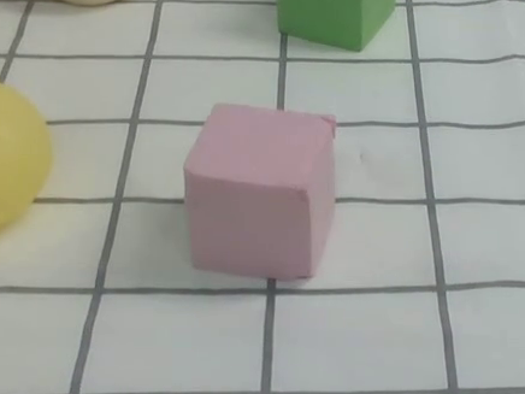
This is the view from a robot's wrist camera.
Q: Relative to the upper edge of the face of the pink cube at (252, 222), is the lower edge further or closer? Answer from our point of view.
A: further
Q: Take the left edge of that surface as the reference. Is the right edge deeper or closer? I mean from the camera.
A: closer
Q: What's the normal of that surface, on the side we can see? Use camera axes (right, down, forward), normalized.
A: x=-0.25, y=0.60, z=-0.76
